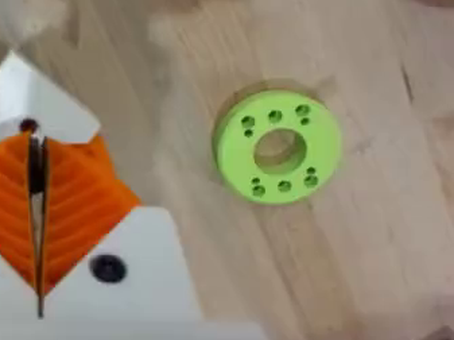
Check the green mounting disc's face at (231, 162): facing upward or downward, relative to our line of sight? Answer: Down.
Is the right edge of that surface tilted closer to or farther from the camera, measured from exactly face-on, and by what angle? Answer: Farther by 15°.
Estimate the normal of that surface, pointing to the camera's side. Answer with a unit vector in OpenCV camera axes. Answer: (0.23, 0.38, -0.90)
